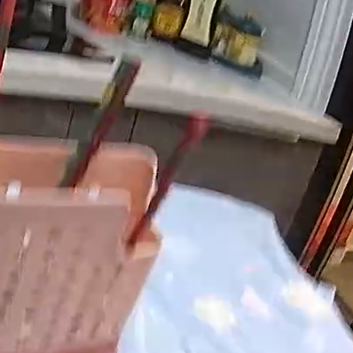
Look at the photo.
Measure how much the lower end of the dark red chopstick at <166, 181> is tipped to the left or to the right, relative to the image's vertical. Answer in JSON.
{"direction": "left", "degrees": 28}
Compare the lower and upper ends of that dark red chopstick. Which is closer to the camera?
upper
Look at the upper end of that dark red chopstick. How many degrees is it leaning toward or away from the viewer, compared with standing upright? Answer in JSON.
{"direction": "toward", "degrees": 27}
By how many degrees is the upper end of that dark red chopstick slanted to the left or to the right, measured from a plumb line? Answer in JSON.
{"direction": "right", "degrees": 7}
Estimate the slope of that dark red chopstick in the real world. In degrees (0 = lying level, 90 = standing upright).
62°
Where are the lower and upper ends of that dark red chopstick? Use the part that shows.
<128, 248> and <202, 113>
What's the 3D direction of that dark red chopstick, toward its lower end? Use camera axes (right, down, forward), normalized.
[-0.34, 0.58, 0.74]
